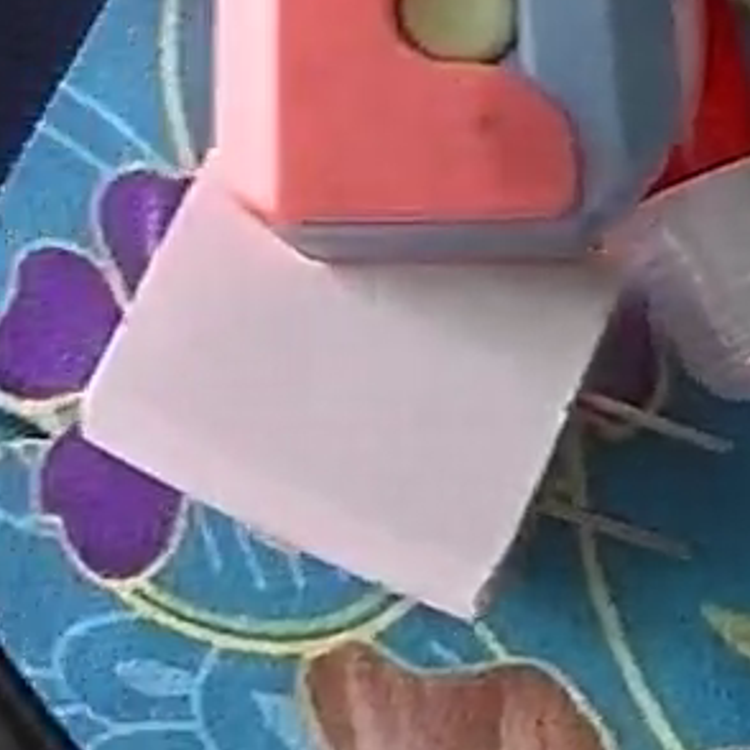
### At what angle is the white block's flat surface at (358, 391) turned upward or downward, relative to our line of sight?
downward by 1 deg

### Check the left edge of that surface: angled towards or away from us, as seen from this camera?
away from us

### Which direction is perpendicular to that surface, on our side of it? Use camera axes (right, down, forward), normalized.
(-0.17, 0.00, -0.98)

